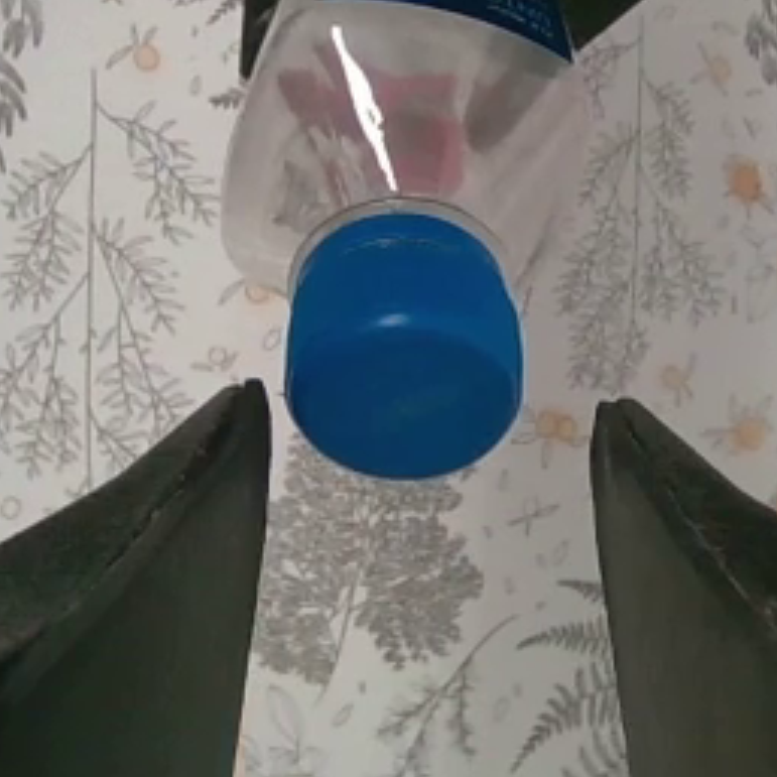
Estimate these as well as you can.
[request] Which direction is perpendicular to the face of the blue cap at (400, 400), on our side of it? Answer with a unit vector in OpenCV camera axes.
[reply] (0.05, 0.61, -0.79)
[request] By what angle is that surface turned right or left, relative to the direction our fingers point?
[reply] 6° right
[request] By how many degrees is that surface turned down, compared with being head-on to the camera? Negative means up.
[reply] 38
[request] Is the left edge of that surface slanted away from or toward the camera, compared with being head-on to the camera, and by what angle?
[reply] 4° toward
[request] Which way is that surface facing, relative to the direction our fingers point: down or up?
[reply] Up
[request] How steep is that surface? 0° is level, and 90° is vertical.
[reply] 42°
